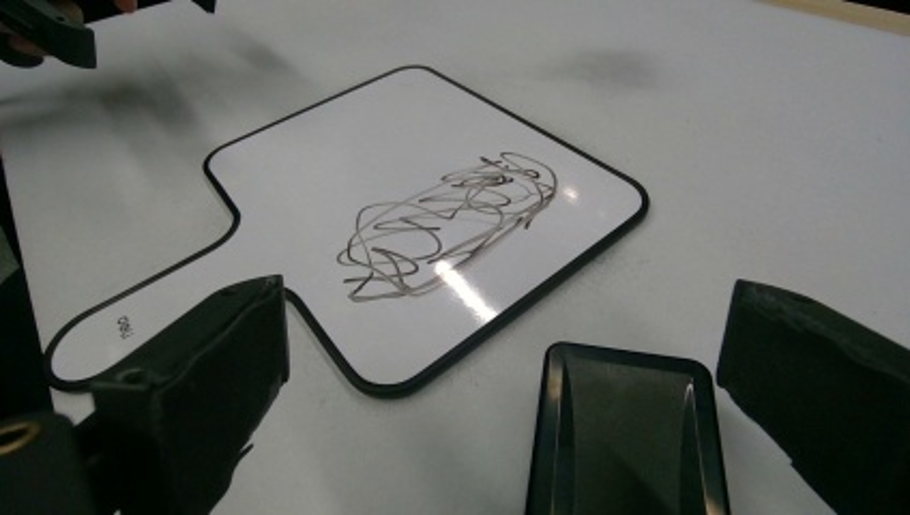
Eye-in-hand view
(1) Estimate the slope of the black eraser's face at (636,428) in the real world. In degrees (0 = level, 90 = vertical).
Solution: 4 degrees.
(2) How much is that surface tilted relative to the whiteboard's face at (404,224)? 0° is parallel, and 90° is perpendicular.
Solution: 4 degrees.
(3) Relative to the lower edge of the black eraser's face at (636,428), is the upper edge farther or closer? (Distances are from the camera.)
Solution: Farther.
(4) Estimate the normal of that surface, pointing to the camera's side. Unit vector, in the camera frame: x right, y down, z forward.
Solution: x=-0.08, y=-0.61, z=-0.79
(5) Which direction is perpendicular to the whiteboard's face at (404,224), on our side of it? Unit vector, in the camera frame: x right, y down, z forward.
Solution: x=-0.09, y=-0.66, z=-0.75
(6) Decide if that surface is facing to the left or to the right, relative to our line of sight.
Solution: Left.
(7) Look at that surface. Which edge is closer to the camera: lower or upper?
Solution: Lower.
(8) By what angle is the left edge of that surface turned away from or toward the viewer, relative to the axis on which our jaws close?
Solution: Away by 6 degrees.
